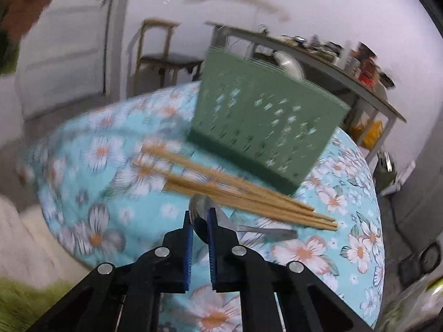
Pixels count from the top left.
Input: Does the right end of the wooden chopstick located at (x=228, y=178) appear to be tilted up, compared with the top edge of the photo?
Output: Nope
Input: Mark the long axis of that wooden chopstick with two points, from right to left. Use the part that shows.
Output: (x=313, y=209) and (x=142, y=147)
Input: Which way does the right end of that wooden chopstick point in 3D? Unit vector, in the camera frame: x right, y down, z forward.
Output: x=0.94, y=0.34, z=-0.01
